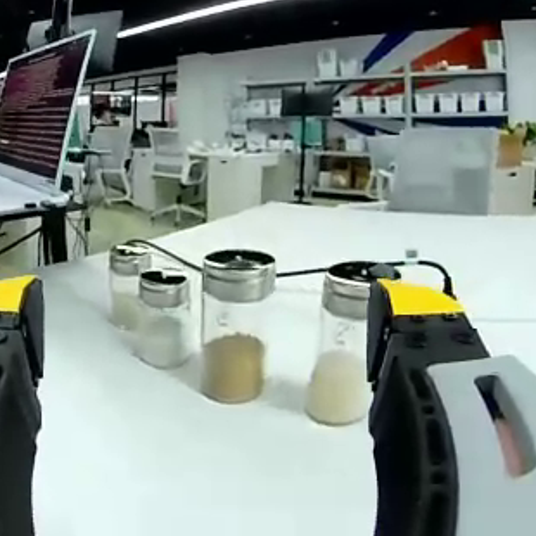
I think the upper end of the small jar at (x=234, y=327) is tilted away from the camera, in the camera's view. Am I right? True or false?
false
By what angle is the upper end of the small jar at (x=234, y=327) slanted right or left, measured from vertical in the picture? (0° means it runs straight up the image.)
right by 3°
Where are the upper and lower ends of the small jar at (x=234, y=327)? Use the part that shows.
(x=238, y=250) and (x=229, y=402)
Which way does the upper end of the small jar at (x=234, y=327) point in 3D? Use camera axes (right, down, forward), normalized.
(0.05, -0.94, -0.34)
